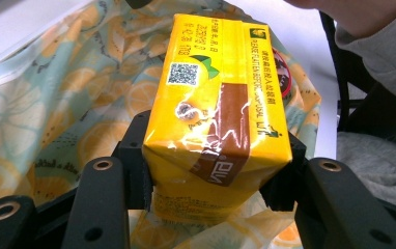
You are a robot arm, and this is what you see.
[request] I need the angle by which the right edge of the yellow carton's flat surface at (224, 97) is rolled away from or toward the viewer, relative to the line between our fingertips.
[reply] Away by 5°
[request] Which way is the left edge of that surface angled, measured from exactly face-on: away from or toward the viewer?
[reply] Toward
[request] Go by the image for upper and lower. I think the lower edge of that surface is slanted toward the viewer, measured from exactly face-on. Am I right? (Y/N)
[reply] Y
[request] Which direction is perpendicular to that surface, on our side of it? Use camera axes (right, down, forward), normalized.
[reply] (0.16, -0.50, -0.85)
